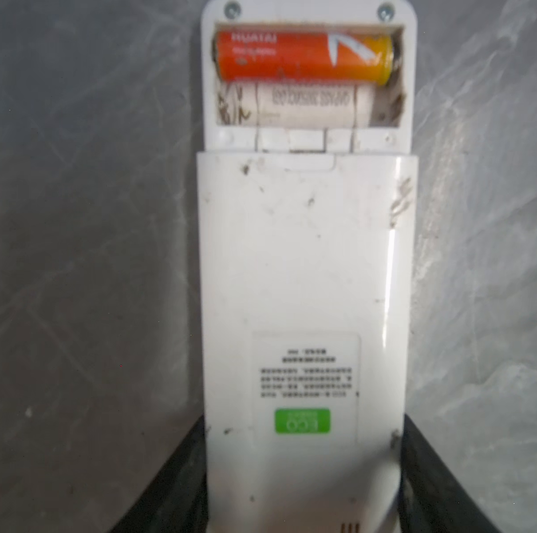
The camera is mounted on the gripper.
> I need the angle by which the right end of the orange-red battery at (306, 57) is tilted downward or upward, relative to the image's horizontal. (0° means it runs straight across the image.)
1° down
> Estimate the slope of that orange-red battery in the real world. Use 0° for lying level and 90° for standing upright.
3°
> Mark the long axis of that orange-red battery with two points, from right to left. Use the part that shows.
(398, 59) and (214, 55)
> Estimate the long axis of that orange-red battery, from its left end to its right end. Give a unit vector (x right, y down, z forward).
x=1.00, y=-0.03, z=-0.03
